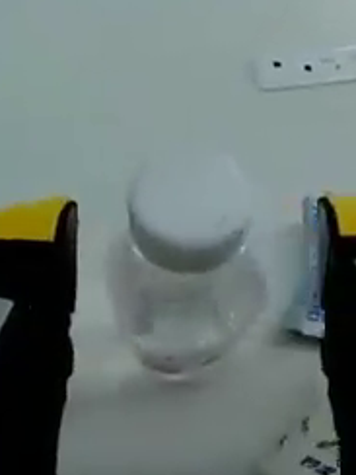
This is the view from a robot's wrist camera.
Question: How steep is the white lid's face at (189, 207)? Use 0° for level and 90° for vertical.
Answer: 14°.

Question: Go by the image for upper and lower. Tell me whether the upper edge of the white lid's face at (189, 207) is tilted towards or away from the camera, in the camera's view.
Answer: Away.

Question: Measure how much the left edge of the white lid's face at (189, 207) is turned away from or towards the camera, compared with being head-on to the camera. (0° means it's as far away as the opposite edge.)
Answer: 0°.

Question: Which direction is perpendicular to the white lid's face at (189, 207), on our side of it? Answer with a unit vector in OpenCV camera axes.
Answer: x=-0.03, y=-0.25, z=-0.97

